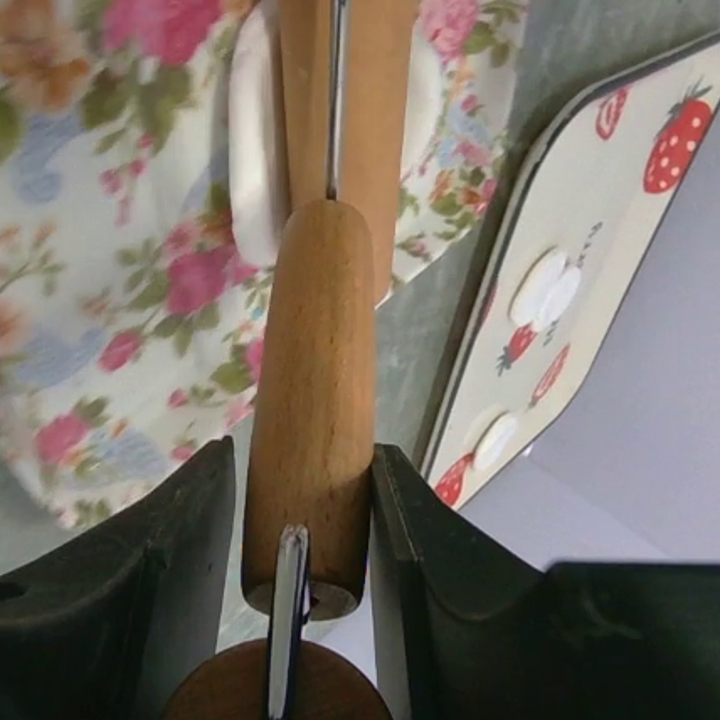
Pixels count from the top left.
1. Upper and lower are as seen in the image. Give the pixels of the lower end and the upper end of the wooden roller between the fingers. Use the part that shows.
[306, 618] and [325, 200]
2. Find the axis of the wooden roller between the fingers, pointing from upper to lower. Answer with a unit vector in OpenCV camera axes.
[0.00, 0.80, -0.60]
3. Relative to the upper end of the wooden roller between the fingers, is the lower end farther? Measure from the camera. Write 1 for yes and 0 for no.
0
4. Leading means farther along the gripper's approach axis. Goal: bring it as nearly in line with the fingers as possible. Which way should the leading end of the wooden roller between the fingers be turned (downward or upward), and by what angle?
Turn it 4° downward
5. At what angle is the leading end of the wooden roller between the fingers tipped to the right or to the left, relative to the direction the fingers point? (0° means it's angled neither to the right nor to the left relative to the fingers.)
1° to the right
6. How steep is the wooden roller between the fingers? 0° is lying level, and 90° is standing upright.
43°
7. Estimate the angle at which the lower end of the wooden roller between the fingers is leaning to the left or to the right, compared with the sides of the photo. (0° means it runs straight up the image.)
3° to the left
